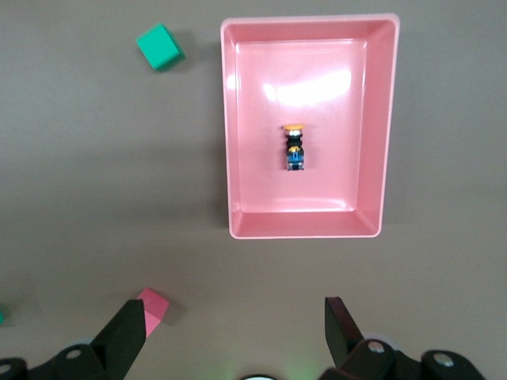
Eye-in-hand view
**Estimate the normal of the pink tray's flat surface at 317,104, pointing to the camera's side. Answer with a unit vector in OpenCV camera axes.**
x=-0.04, y=0.27, z=-0.96

